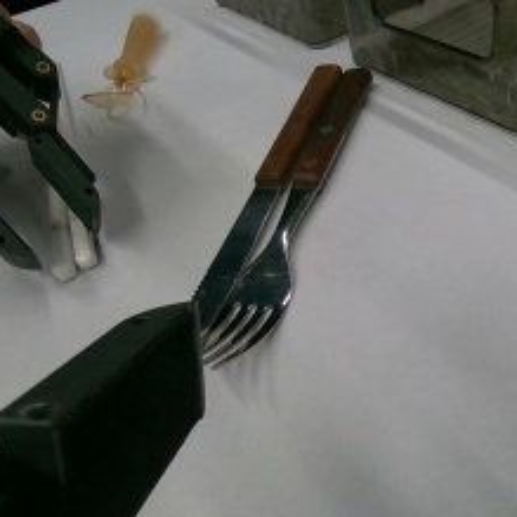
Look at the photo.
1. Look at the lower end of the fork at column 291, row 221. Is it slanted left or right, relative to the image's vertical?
left
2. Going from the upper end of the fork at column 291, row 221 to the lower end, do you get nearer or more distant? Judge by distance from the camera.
nearer
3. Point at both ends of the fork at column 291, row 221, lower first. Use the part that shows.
column 225, row 372 and column 359, row 66
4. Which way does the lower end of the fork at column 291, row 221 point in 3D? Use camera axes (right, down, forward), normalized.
x=-0.35, y=0.77, z=-0.54
